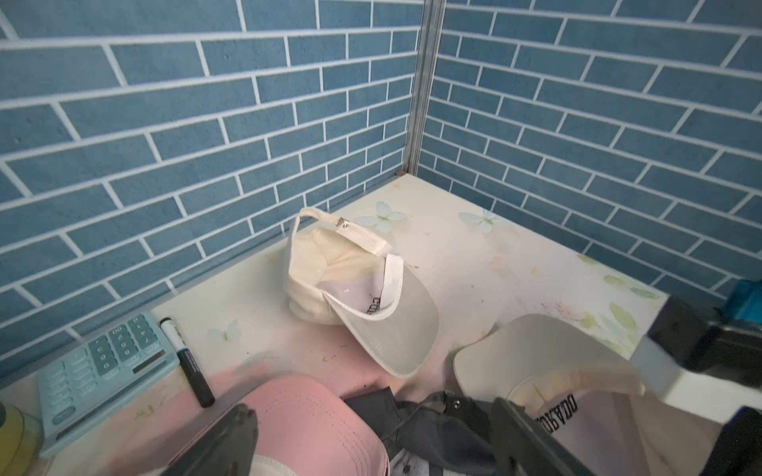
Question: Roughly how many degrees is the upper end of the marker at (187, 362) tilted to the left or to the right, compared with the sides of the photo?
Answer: 27° left

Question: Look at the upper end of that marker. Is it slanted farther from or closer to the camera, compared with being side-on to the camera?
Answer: farther

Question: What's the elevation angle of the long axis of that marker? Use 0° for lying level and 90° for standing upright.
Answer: 4°

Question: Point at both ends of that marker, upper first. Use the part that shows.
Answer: (165, 317) and (209, 406)

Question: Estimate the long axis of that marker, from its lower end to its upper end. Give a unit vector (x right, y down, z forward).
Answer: [-0.71, -0.55, 0.44]

